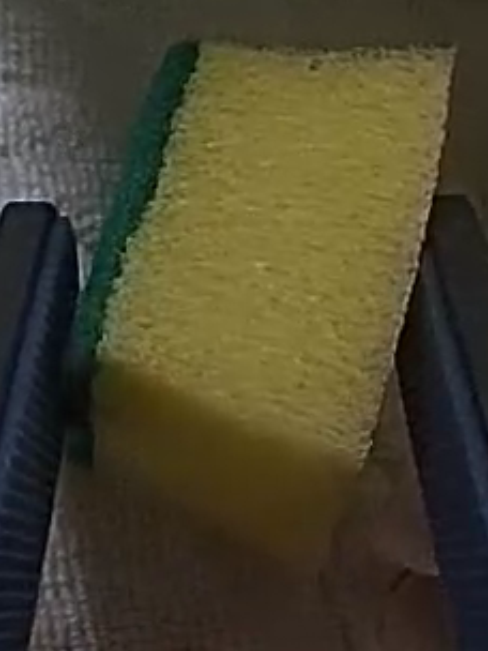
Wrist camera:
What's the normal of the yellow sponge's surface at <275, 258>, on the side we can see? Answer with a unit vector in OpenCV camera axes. [0.07, -0.42, -0.90]
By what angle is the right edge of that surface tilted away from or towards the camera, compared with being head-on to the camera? 6 degrees away from the camera
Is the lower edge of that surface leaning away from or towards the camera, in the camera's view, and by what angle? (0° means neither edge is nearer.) 28 degrees towards the camera
